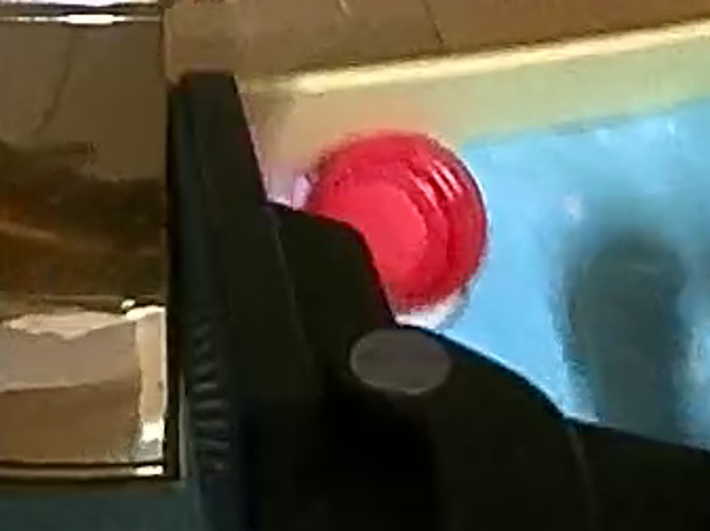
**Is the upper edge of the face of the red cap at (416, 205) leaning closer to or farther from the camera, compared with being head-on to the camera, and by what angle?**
0°

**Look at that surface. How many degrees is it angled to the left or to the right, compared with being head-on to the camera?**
27° right

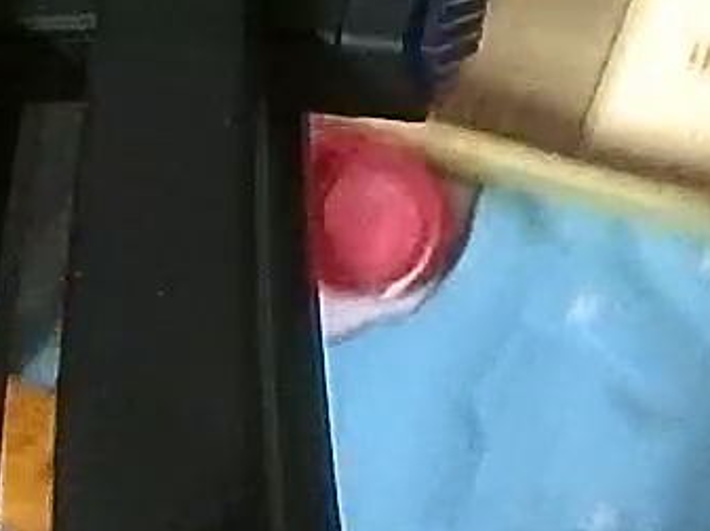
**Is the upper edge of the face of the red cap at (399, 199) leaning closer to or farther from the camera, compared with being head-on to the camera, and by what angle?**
8° closer

